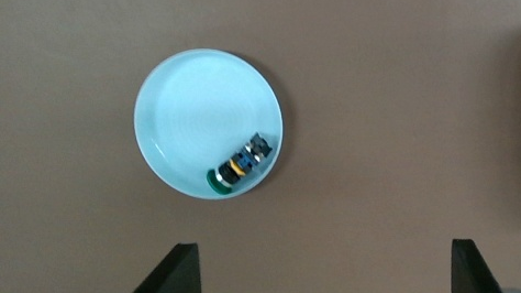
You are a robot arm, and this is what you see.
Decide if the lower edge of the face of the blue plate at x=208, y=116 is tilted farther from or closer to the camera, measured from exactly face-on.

Farther from the camera.

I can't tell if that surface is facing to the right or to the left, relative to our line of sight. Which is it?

To the left.

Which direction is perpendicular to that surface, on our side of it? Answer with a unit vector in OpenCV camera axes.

x=-0.26, y=0.25, z=-0.93

